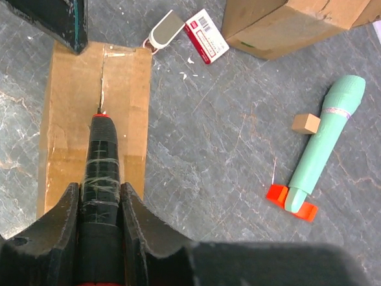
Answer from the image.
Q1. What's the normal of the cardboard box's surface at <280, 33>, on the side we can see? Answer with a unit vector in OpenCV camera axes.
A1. x=-0.20, y=0.97, z=-0.12

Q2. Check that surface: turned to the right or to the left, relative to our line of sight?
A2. To the left.

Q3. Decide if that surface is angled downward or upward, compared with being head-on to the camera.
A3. Downward.

